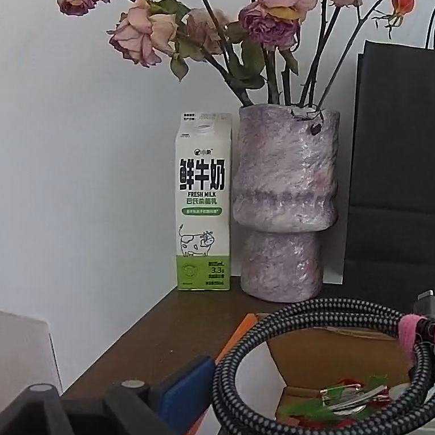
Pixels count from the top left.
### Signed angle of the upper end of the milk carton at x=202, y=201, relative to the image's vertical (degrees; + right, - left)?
-2

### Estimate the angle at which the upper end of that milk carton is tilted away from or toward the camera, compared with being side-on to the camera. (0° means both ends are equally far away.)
8° toward the camera.

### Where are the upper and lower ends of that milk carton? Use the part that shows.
x=202, y=112 and x=207, y=291

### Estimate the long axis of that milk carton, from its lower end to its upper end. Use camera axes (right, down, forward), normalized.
[-0.03, -0.99, -0.16]

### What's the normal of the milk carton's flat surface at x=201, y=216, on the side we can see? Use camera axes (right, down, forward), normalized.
[-0.08, 0.17, -0.98]

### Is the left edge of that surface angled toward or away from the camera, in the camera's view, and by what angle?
7° away from the camera.

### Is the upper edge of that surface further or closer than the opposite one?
Closer.

